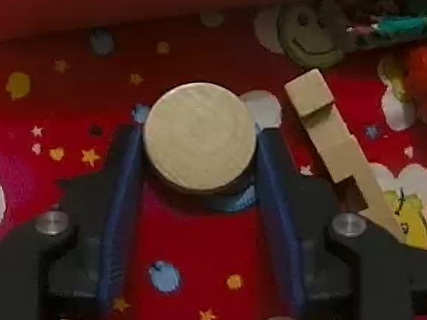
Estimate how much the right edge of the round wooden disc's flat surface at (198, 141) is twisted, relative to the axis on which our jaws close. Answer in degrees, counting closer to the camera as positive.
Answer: 3
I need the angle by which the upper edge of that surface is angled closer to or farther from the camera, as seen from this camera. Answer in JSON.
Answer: {"direction": "farther", "degrees": 9}
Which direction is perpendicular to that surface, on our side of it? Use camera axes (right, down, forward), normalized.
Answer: (0.01, -0.11, -0.99)
